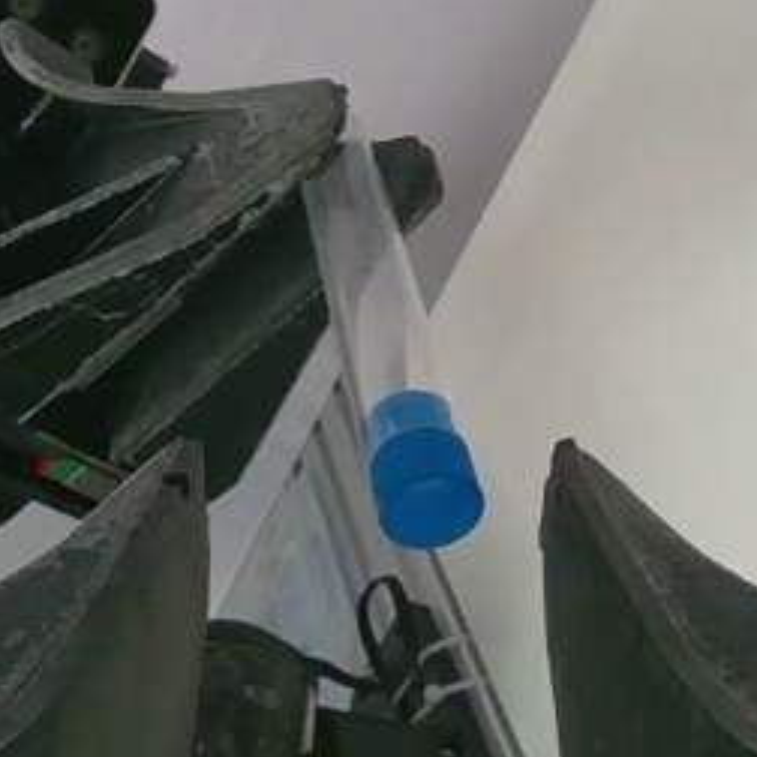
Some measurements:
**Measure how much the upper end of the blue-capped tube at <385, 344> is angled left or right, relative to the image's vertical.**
Left by 15 degrees

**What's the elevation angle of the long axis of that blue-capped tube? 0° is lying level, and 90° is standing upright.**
4 degrees

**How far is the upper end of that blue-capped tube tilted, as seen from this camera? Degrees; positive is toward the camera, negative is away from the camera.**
-50

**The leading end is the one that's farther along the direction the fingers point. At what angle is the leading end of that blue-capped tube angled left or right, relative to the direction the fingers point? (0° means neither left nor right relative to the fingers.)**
Left by 10 degrees

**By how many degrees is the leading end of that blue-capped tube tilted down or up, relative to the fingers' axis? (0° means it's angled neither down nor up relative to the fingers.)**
Down by 11 degrees

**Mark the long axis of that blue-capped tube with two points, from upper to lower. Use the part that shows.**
<329, 142> and <441, 546>

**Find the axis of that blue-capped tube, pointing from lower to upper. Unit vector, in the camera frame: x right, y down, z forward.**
[-0.17, -0.66, 0.73]

